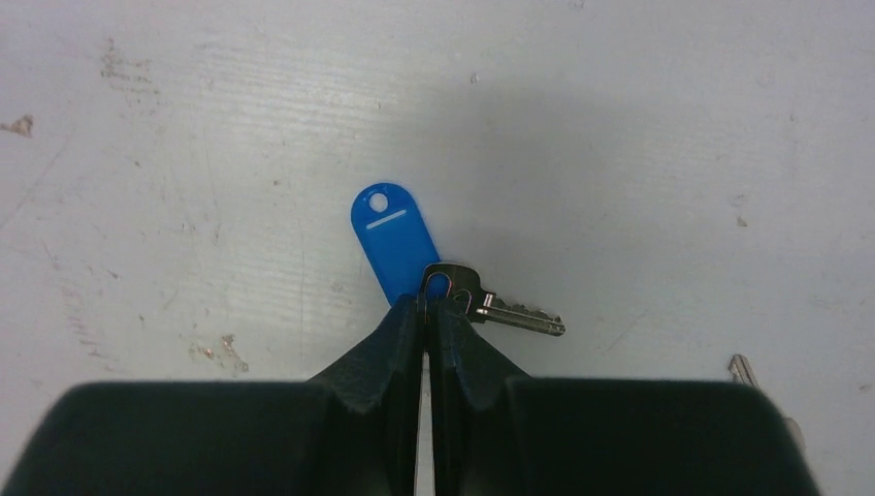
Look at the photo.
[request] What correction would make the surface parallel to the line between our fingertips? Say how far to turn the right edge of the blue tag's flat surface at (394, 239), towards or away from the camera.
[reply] turn it 1° towards the camera
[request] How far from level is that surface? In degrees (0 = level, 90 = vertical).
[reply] 4°
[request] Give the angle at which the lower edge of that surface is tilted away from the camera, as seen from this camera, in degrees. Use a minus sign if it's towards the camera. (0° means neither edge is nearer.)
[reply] 8
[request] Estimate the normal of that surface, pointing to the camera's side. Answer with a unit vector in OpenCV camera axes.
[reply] x=0.03, y=0.15, z=-0.99
